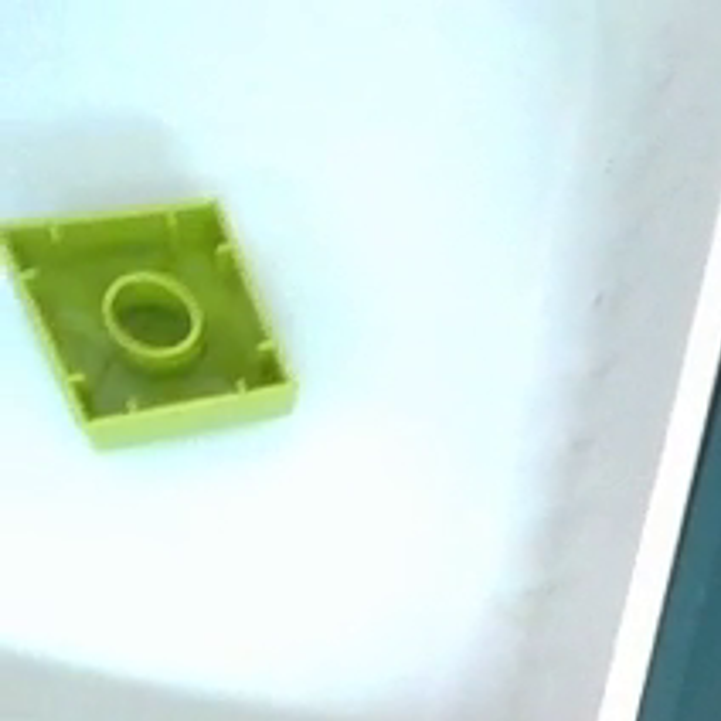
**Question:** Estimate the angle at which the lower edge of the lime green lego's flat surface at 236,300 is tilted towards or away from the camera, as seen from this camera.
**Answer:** towards the camera by 14 degrees

